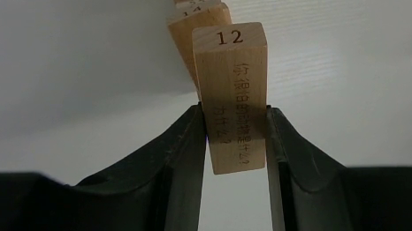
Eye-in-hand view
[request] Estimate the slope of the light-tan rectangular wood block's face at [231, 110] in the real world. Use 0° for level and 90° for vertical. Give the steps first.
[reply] Normal (right, down, forward): [0.01, 0.73, -0.68]
Up: [0.13, 0.49, -0.86]
Result: 18°
